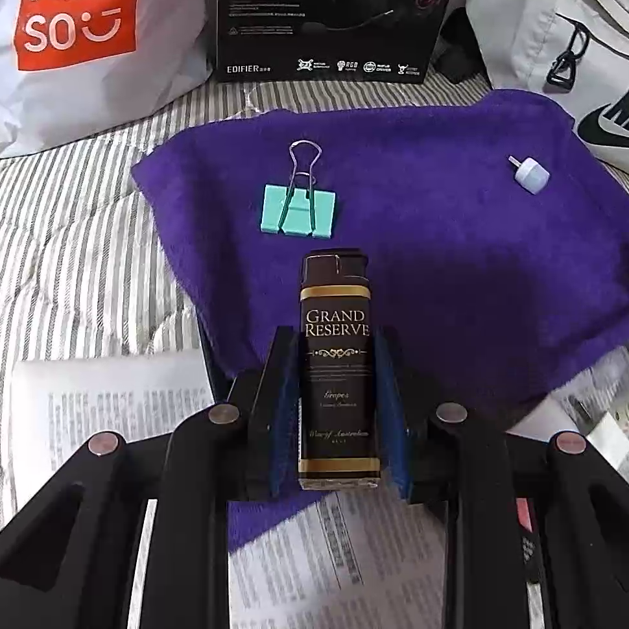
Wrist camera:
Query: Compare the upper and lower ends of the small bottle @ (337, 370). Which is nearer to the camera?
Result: lower
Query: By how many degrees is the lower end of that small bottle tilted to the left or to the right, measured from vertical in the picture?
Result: 0 degrees
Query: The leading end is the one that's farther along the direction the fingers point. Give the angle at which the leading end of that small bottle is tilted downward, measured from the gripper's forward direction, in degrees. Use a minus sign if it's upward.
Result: -44
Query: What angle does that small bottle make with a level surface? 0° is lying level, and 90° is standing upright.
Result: 7 degrees
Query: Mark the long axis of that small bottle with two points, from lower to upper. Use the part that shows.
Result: (336, 489) and (337, 249)
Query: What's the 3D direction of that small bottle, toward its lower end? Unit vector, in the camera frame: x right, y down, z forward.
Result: x=-0.03, y=0.94, z=-0.34
